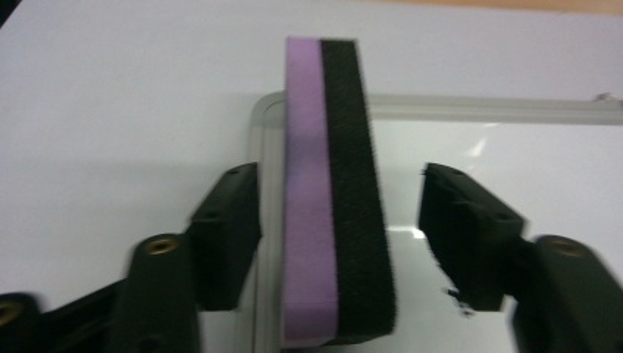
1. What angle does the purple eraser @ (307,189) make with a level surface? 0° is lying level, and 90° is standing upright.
0 deg
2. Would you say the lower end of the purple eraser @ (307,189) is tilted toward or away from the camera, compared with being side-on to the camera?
toward the camera
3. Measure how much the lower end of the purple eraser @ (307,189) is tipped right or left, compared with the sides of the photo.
2 deg right
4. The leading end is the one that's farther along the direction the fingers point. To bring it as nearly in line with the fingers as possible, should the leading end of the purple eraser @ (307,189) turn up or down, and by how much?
turn it 41 deg down
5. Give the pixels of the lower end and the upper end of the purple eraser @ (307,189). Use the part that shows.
(313,347) and (302,38)
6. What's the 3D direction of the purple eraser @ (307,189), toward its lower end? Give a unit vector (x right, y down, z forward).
[0.04, 0.86, -0.51]
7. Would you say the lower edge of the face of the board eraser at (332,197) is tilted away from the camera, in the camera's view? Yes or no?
no
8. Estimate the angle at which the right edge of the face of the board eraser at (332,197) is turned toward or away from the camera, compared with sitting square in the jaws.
3 deg away from the camera
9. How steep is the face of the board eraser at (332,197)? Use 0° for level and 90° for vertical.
1 deg
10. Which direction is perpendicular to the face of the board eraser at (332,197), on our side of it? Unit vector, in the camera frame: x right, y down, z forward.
[0.05, -0.51, -0.86]
